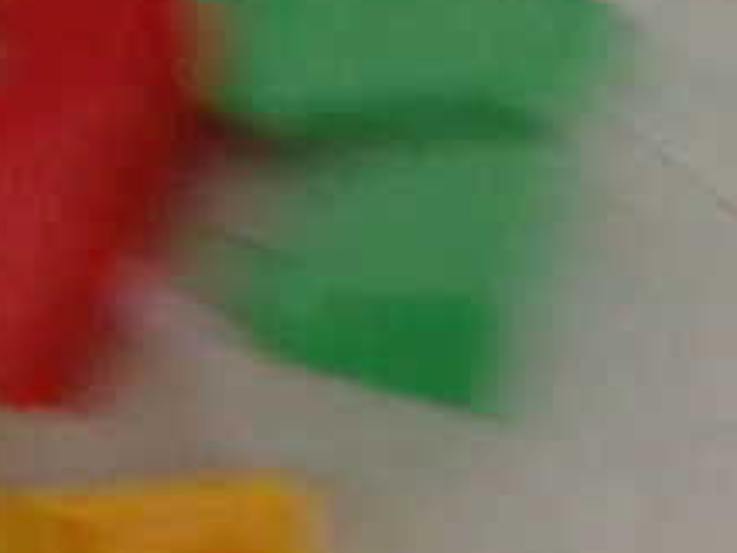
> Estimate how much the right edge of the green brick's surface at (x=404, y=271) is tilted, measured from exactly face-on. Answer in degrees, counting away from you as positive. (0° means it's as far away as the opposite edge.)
0
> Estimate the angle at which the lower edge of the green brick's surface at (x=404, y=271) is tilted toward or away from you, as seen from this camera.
Toward by 4°.
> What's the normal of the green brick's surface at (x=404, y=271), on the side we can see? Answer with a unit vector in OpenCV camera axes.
(-0.02, -0.07, -1.00)
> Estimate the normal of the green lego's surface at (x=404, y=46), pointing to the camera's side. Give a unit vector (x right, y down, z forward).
(0.00, -0.08, -1.00)
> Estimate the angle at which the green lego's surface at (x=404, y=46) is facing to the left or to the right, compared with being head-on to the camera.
Right by 2°.
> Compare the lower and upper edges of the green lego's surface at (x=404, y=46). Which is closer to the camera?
Lower.
